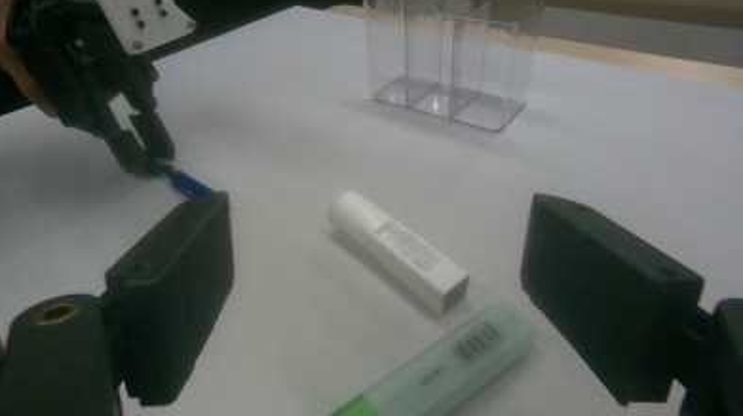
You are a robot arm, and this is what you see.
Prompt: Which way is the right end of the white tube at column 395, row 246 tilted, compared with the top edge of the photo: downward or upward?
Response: downward

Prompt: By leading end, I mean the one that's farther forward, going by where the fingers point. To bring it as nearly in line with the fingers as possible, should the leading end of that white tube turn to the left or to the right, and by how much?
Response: turn it 40 deg to the right

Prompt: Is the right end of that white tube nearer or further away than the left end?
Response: nearer

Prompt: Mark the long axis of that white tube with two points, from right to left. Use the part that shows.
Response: column 459, row 298 and column 335, row 198

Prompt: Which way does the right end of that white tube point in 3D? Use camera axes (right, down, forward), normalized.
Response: x=0.66, y=0.51, z=-0.55

